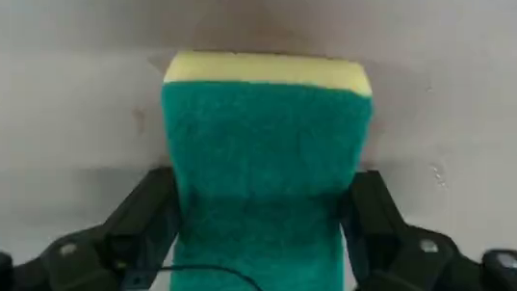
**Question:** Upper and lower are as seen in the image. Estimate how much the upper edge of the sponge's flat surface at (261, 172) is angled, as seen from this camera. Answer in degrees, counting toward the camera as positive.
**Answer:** 31

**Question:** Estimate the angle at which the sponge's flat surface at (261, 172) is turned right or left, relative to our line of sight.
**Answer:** 1 deg left

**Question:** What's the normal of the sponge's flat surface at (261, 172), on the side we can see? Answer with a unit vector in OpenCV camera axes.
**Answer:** [-0.03, 0.46, -0.89]

